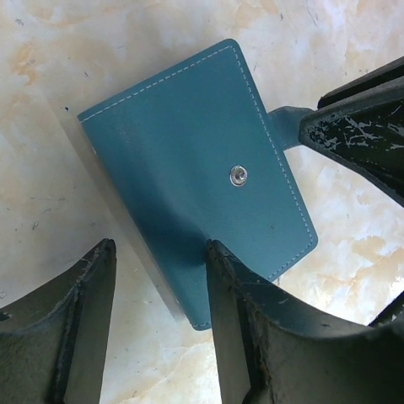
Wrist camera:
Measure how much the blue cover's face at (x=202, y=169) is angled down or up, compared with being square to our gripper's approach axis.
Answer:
up by 43 degrees
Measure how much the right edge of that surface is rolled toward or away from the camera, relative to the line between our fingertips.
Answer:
away by 17 degrees
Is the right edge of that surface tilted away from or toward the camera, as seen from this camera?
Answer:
away
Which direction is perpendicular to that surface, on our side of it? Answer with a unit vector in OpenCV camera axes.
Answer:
(0.40, 0.12, -0.91)
